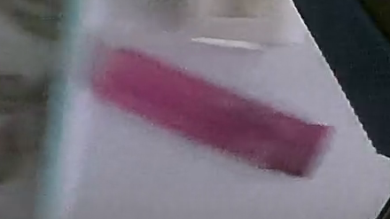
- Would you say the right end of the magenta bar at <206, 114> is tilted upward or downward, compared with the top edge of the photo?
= Downward
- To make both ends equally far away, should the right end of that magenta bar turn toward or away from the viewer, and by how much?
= Turn it toward the viewer by 4°
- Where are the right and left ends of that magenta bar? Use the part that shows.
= <320, 159> and <94, 60>
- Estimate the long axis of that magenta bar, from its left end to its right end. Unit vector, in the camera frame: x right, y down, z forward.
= [0.89, 0.45, 0.05]
